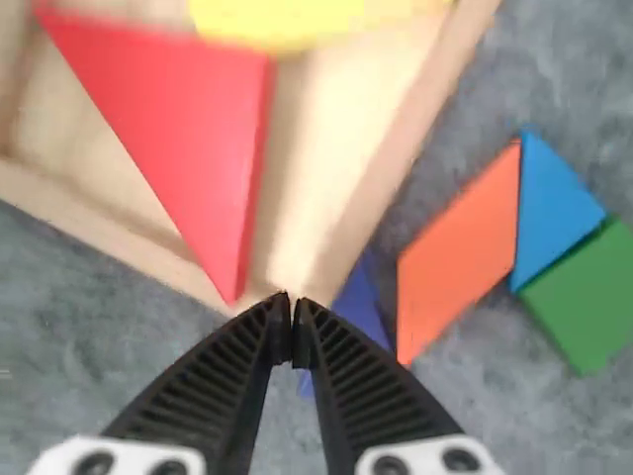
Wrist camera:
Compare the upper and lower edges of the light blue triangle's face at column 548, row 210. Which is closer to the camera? the upper edge
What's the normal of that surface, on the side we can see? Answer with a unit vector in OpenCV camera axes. (-0.10, 0.23, -0.97)
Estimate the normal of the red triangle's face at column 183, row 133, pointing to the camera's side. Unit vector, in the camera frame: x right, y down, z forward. (-0.11, 0.18, -0.98)
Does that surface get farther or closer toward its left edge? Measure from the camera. farther
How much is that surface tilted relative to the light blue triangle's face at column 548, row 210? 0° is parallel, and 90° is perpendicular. 3 deg
